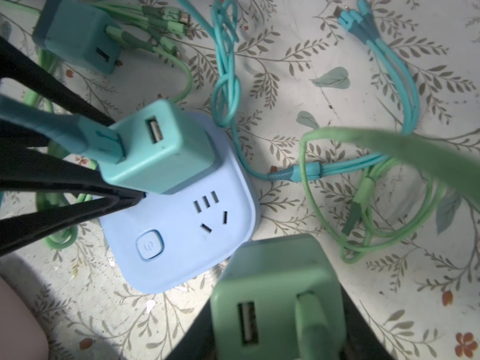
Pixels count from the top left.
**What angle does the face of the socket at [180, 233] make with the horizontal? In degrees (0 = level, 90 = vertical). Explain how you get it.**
Normal (right, down, forward): [-0.22, -0.06, -0.97]
Up: [-0.24, -0.07, -0.97]
Result: 1°

